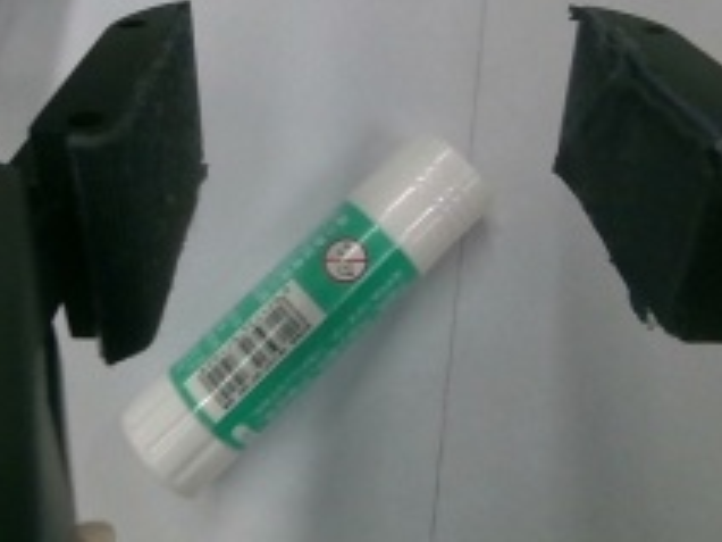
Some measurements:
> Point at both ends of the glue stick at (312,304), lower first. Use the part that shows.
(151,467) and (459,155)
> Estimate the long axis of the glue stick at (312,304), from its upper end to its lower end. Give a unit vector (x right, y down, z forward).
(-0.70, 0.71, -0.07)
